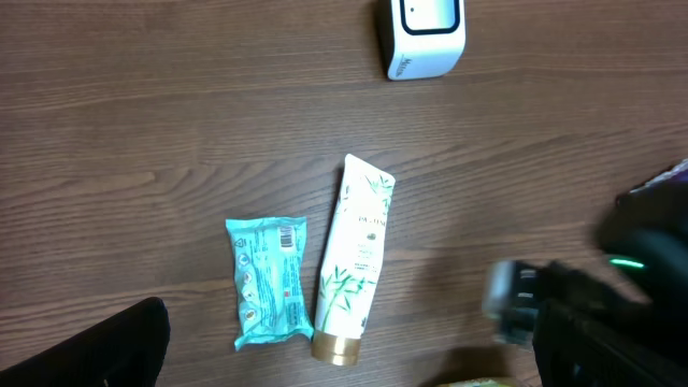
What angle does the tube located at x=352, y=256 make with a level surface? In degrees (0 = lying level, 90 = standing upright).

2 degrees.

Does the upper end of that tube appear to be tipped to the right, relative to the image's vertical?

Yes.

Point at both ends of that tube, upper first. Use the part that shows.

x=370, y=157 and x=333, y=364

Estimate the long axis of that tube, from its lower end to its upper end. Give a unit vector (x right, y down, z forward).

[0.18, -0.95, 0.25]

